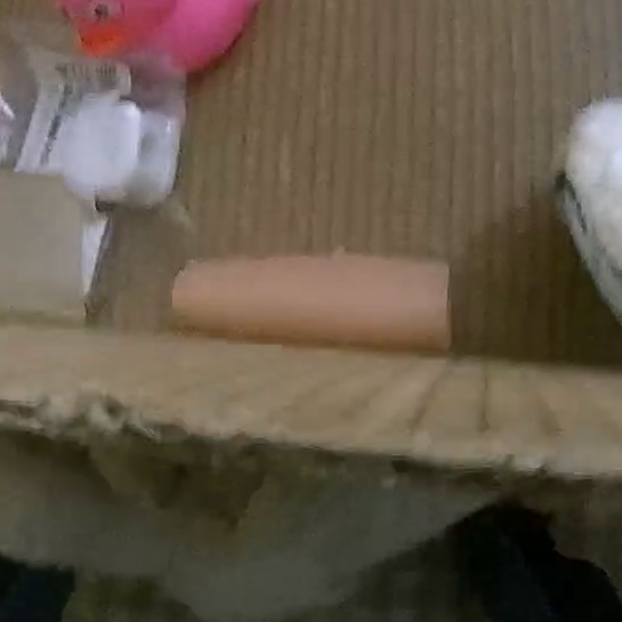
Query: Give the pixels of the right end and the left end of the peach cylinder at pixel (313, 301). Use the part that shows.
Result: (454, 305) and (172, 297)
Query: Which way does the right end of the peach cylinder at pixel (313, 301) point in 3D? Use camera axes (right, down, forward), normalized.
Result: [0.96, 0.03, -0.27]
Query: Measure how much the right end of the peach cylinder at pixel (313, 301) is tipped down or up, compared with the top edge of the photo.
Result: 2° down
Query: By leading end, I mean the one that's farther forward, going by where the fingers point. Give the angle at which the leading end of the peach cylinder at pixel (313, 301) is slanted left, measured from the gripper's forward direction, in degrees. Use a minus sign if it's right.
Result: 71
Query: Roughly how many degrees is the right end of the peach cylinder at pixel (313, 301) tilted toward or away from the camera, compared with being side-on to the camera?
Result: 16° toward
